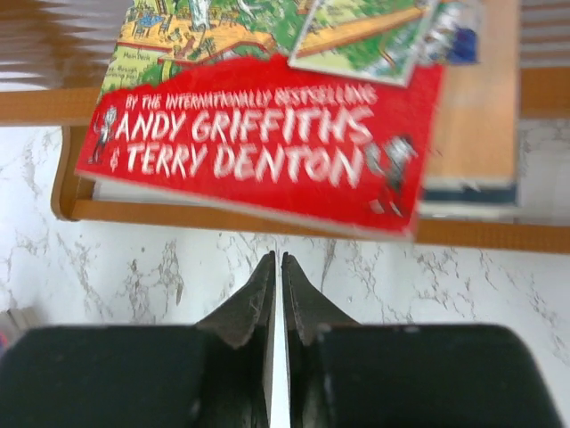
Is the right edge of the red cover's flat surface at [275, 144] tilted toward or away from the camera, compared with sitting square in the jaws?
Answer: toward
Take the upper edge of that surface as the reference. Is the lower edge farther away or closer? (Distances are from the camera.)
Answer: closer
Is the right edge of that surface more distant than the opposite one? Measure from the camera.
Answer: no
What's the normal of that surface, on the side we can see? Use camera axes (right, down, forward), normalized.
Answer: [-0.34, -0.19, -0.92]
